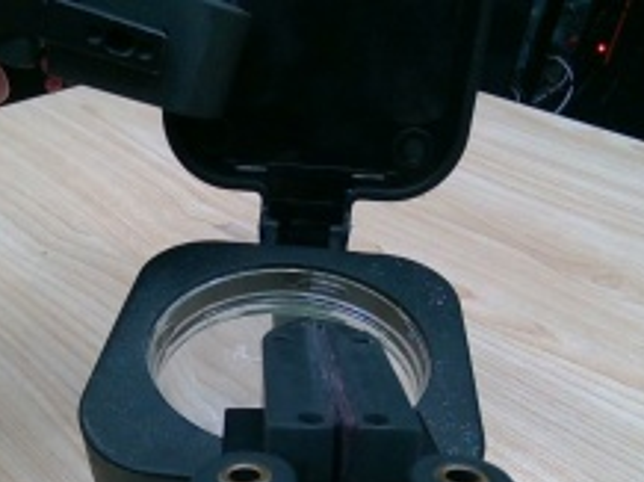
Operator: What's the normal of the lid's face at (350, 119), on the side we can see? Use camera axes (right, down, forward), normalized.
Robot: x=-0.01, y=0.35, z=-0.94
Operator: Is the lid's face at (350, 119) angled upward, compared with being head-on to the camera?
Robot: no
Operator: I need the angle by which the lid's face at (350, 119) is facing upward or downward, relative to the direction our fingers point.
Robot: down by 10°
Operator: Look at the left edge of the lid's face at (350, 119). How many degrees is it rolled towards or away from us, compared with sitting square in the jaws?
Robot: away by 6°
